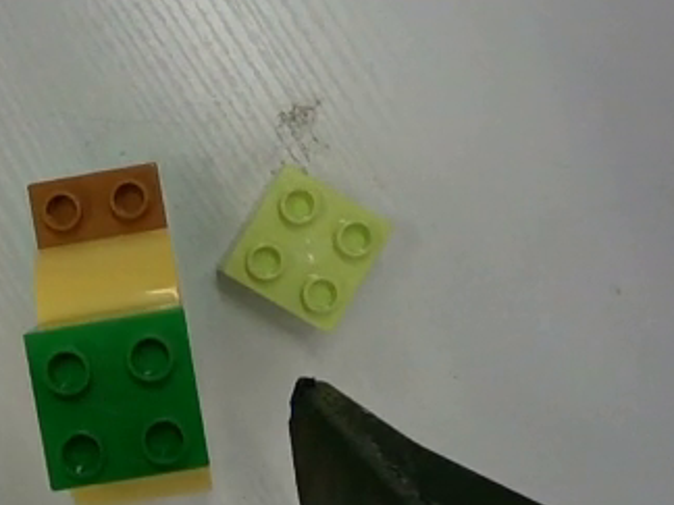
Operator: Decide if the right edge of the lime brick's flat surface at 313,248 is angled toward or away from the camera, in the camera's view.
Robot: Away from the camera
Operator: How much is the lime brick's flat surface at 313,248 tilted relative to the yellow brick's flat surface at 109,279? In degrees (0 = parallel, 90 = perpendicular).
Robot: 51 deg
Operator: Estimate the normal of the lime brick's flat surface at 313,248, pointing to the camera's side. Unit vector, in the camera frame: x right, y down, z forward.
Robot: [0.21, 0.00, -0.98]
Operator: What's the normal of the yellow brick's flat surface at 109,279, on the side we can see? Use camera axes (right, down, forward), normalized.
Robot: [-0.01, -0.77, -0.64]
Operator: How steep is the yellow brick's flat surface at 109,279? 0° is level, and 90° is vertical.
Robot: 52 deg
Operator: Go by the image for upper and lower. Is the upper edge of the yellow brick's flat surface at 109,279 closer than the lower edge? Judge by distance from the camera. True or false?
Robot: False
